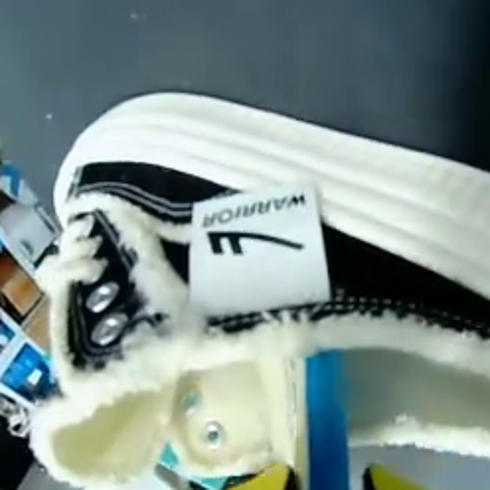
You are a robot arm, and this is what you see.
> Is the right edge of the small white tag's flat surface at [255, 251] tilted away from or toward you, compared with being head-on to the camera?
Toward me
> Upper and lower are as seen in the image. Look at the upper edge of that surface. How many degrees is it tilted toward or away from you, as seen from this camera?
25 deg away from me
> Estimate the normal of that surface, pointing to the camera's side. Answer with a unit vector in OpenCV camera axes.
(-0.34, -0.41, -0.85)
